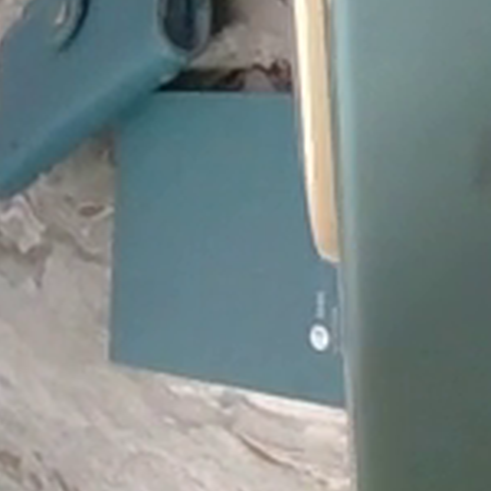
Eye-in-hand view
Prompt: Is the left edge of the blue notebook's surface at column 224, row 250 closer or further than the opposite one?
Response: further

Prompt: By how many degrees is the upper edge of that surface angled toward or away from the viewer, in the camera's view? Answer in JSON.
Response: {"direction": "toward", "degrees": 4}

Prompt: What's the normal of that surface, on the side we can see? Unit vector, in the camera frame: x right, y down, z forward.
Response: (-0.76, 0.04, -0.65)

